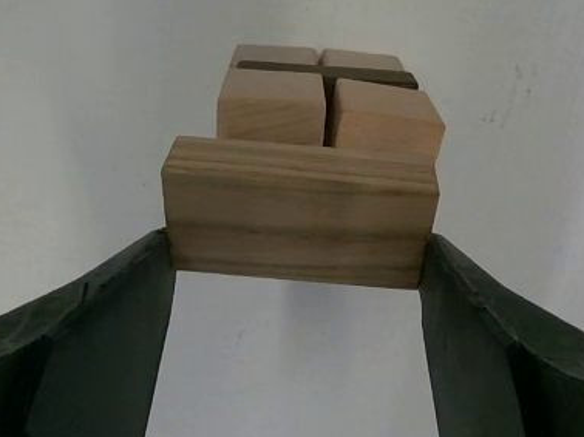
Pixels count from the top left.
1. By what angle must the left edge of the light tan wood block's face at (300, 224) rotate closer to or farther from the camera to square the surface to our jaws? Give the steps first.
Normal (right, down, forward): x=-0.06, y=0.56, z=-0.82
Line between the fingertips: x=1.00, y=0.00, z=-0.06
Result: Turn it closer to the camera by 1°.
